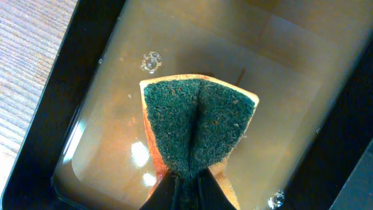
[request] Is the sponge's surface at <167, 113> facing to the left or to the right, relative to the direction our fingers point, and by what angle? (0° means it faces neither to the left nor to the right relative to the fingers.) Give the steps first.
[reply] Normal (right, down, forward): [0.08, -0.12, -0.99]
Fingers: [0.01, -0.44, 0.90]
Result: to the right by 6°
